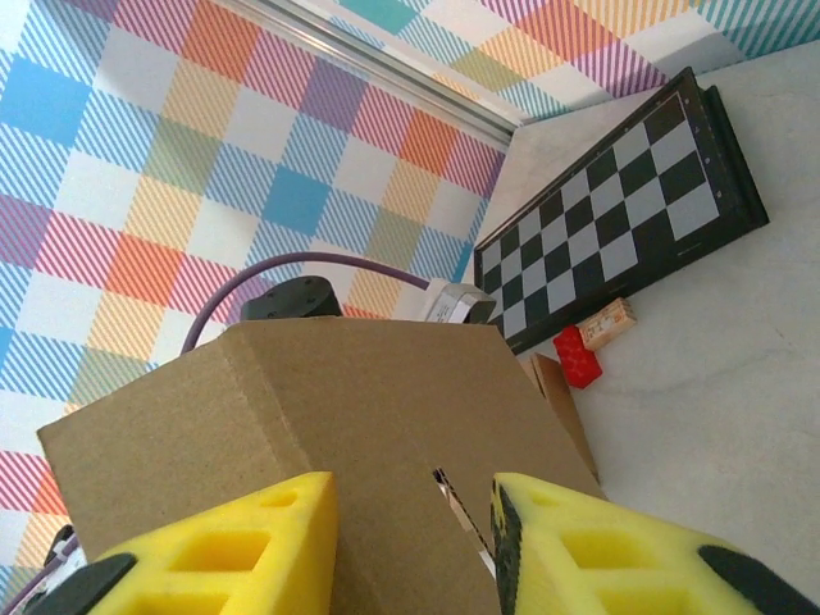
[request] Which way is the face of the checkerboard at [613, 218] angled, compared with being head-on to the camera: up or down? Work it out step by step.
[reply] Normal (right, down, forward): [-0.87, -0.28, -0.41]
Result: up
